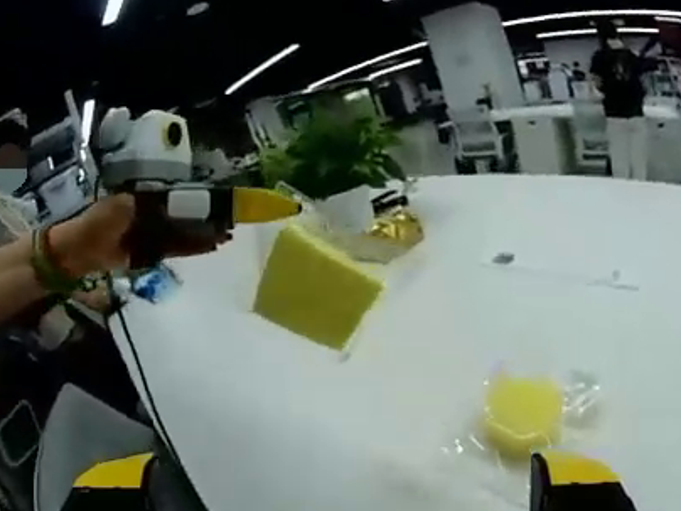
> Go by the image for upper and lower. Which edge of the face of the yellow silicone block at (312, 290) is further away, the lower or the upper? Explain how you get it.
Normal (right, down, forward): x=-0.12, y=0.11, z=-0.99
Result: the lower edge
